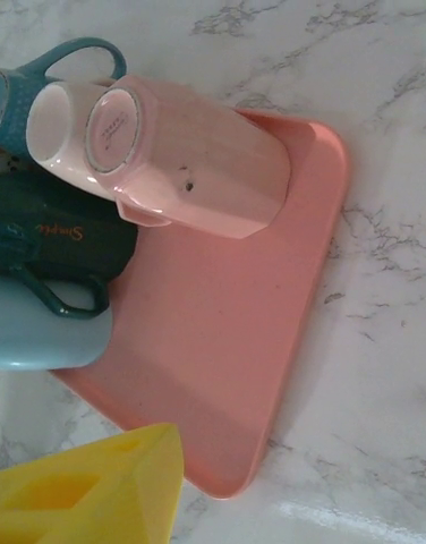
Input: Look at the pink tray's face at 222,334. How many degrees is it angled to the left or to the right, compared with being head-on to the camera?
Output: Left by 40 deg
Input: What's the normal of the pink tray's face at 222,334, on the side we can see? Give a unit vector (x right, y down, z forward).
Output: x=-0.66, y=-0.08, z=-0.74
